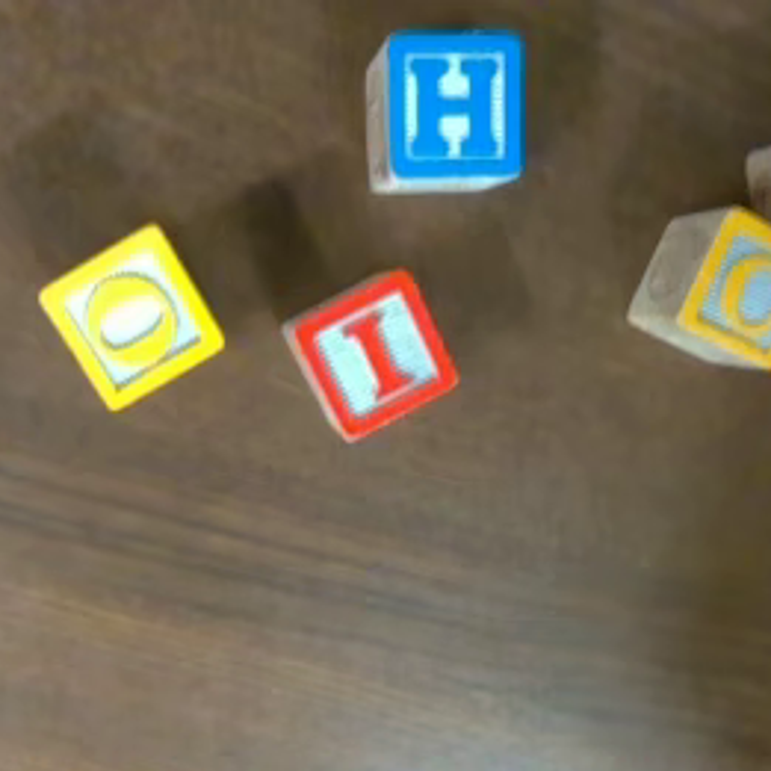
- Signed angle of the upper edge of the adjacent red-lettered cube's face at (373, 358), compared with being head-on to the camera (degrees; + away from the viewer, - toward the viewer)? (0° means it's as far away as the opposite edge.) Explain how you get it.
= Normal (right, down, forward): [0.18, 0.10, -0.98]
Result: -4
